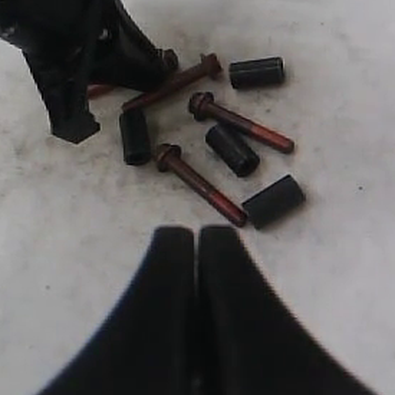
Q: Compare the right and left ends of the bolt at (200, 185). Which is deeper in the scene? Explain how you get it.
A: Ends: right (245, 223); left (156, 149)
Axis, left to right (right, down, forward): x=0.68, y=0.58, z=-0.45
Result: Left.
